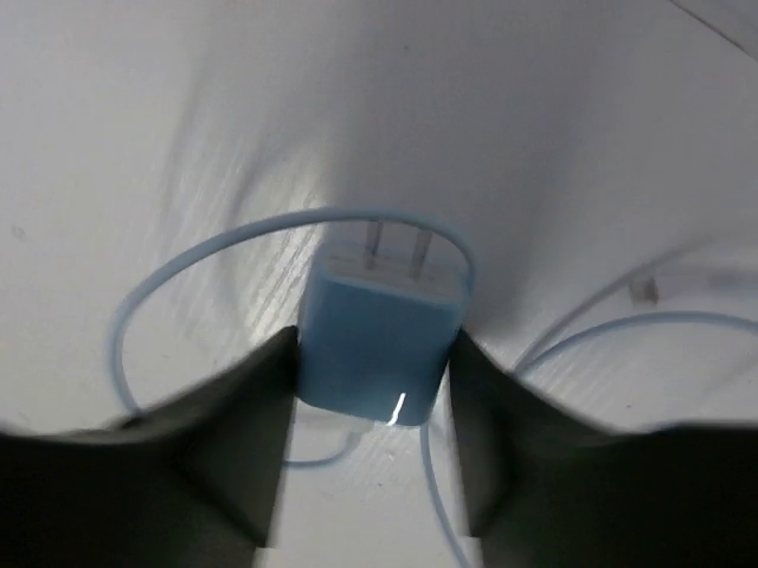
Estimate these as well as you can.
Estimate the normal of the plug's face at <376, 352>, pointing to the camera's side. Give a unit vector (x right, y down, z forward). (-0.05, 0.40, -0.92)
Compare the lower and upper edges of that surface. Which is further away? the lower edge
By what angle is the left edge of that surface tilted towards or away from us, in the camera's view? away from us by 4 degrees
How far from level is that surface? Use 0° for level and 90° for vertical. 5 degrees
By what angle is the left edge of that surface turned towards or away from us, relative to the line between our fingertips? away from us by 1 degree
